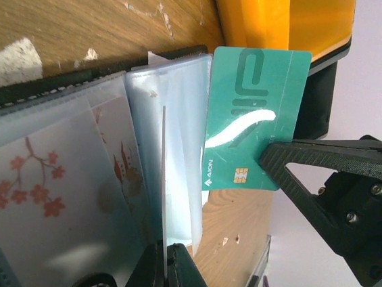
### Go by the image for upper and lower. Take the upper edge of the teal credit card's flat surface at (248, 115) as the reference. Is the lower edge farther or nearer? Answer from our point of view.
Farther.

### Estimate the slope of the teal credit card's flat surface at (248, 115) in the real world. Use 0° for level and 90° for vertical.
65 degrees.

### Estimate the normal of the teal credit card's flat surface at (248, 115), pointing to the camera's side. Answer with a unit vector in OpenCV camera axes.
x=0.01, y=0.34, z=-0.94

